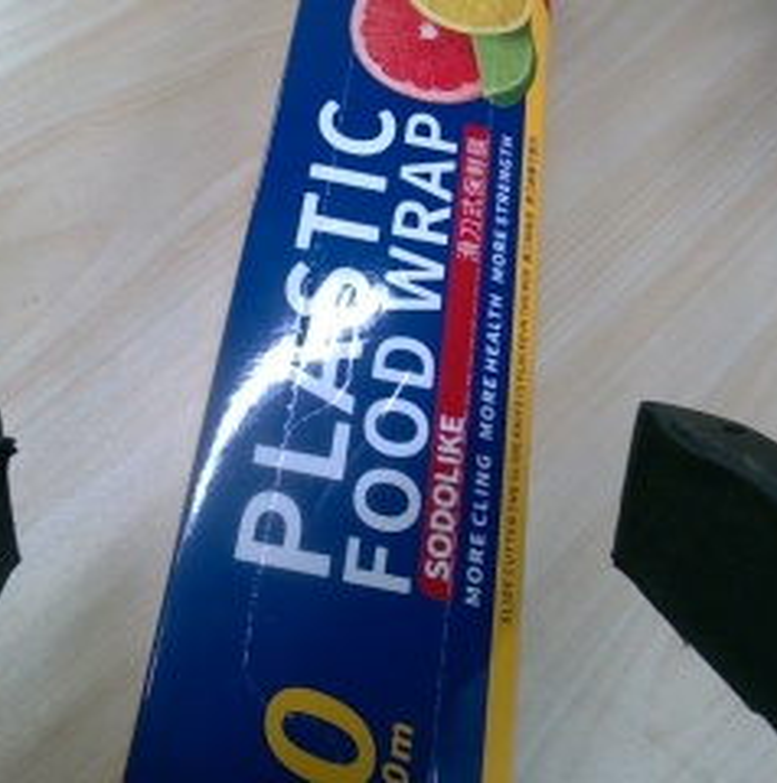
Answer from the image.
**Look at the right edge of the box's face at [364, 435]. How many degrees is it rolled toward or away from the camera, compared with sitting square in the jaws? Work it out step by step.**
Normal (right, down, forward): (0.25, -0.33, -0.91)
Line between the fingertips: (0.98, 0.00, 0.20)
Result: away by 4°

